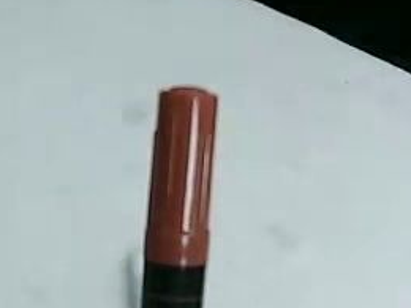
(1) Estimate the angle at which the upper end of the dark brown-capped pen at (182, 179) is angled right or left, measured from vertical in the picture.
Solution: right by 5 deg
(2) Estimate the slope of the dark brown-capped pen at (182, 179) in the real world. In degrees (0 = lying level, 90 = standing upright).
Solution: 21 deg
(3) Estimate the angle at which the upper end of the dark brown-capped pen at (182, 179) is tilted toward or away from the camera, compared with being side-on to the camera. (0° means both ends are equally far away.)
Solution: away by 7 deg
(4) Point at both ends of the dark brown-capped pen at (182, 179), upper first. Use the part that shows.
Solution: (191, 88) and (174, 265)
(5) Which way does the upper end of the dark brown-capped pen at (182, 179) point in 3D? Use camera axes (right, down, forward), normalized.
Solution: x=0.10, y=-0.98, z=0.15
